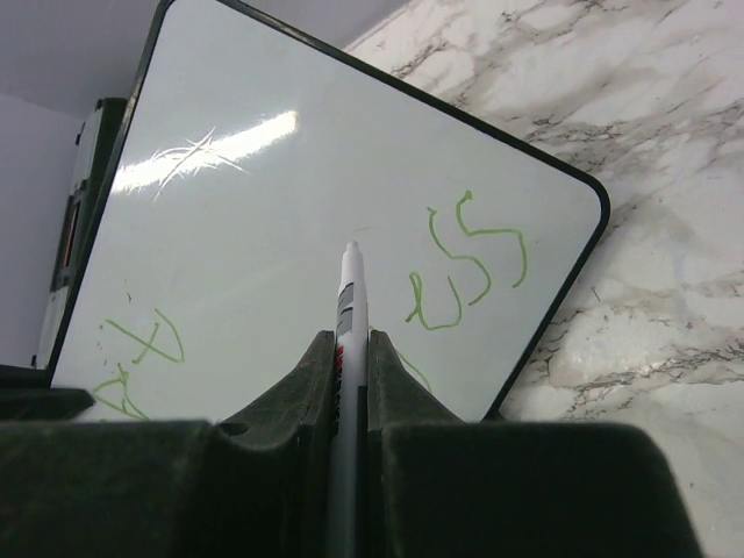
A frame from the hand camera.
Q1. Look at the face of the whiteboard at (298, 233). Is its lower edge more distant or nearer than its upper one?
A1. more distant

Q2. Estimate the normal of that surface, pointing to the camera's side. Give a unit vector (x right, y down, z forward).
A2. [-0.02, 0.25, -0.97]

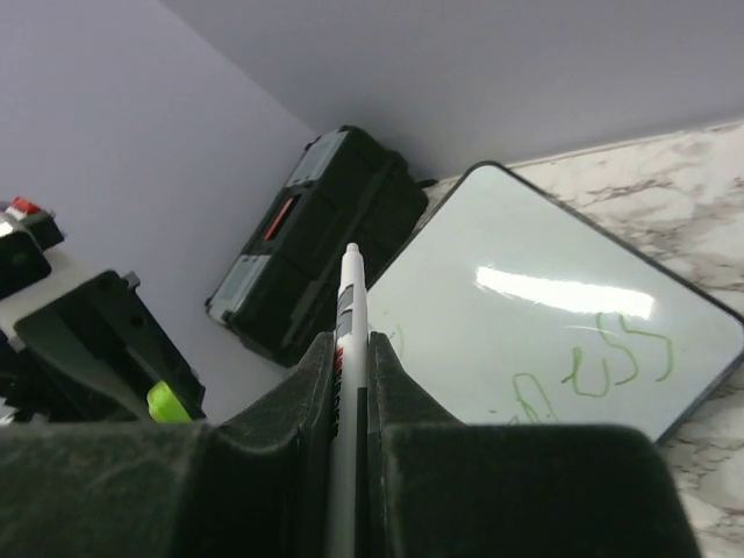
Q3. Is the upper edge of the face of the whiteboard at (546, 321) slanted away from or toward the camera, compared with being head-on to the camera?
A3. away from the camera

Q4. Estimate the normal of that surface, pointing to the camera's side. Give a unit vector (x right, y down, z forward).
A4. [-0.42, -0.27, -0.86]

